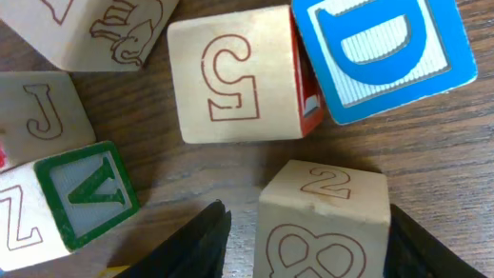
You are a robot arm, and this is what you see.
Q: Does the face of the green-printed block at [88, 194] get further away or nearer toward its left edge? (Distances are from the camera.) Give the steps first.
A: Normal (right, down, forward): (0.84, -0.30, -0.45)
Result: Nearer
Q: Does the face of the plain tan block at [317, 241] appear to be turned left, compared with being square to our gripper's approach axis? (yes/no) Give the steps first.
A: Normal (right, down, forward): (-0.35, 0.17, -0.92)
Fingers: (0.16, -0.51, 0.85)
Result: Yes
